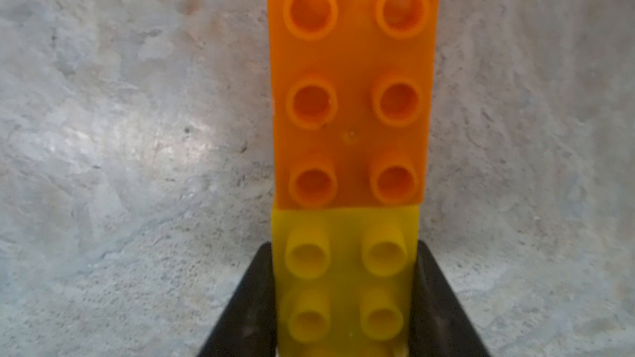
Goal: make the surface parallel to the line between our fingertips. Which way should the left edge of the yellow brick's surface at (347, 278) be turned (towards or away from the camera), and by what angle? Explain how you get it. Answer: Normal (right, down, forward): [0.00, 0.48, -0.87]
Line between the fingertips: [1.00, 0.02, -0.06]
Result: Turn it away from the camera by 3 degrees
